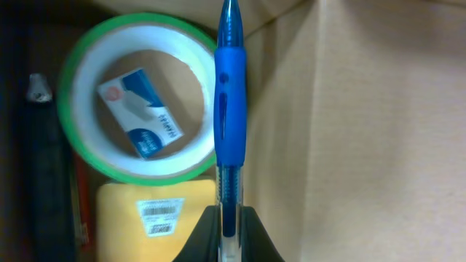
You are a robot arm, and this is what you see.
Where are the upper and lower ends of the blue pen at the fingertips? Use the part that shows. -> (230, 0) and (230, 261)
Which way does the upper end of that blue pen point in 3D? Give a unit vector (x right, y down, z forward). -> x=0.00, y=-0.98, z=-0.19
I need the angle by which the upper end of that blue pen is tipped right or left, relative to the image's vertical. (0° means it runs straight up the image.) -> 0 degrees
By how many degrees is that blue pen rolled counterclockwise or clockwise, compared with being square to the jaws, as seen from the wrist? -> 0 degrees
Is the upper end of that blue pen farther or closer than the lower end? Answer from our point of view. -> closer
